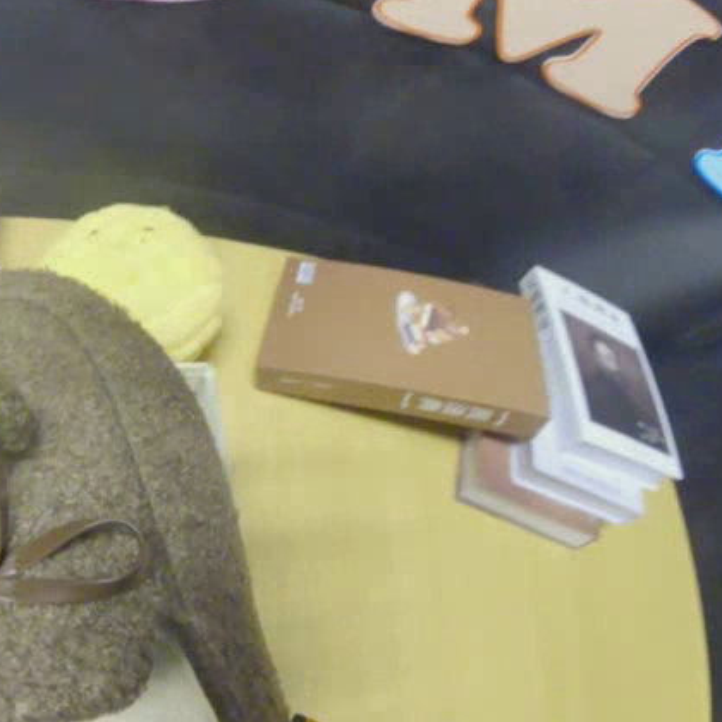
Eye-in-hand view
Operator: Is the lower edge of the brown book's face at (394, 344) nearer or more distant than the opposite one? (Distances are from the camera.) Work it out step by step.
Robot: Normal (right, down, forward): x=0.16, y=-0.67, z=-0.72
Result: Nearer
